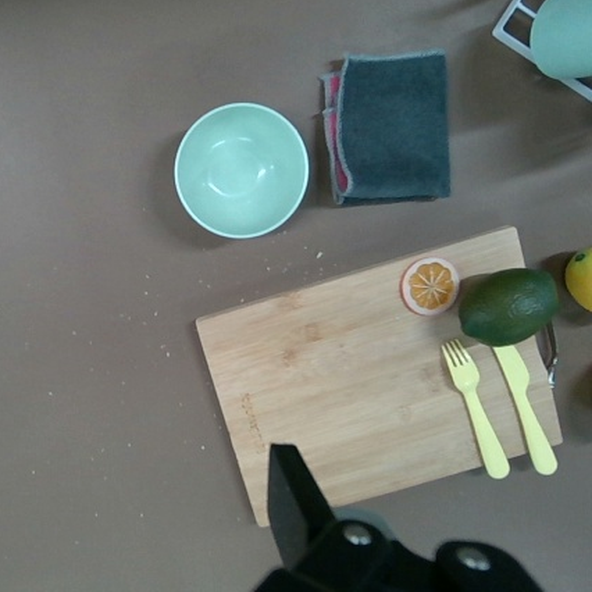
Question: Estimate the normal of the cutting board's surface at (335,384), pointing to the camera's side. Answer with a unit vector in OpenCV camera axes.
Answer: [0.24, 0.20, -0.95]

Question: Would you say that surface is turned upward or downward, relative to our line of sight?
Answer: Down.

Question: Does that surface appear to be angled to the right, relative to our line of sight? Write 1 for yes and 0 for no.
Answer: 1

